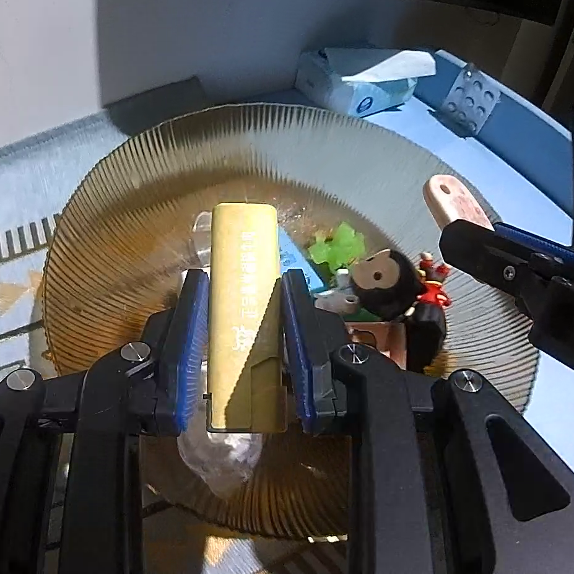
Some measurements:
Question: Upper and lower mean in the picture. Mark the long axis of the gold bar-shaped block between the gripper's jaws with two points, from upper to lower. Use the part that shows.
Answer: 243,203 and 242,433

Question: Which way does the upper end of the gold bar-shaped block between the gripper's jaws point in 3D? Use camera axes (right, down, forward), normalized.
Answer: [-0.05, -0.94, 0.33]

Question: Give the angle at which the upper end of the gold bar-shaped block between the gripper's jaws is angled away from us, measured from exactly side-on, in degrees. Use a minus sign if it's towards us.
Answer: 16

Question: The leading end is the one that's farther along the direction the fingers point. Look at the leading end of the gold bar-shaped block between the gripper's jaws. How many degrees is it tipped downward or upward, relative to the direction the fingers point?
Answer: Up by 39 deg

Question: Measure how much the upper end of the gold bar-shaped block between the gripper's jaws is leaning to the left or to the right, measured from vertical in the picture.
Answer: 0 deg

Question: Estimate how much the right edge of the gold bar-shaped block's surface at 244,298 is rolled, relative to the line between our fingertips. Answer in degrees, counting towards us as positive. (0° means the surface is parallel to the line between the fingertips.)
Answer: -4

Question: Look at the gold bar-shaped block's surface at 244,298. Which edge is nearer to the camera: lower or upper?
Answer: Lower

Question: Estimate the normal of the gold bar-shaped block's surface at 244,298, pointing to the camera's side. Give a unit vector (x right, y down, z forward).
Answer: [0.19, -0.34, -0.92]

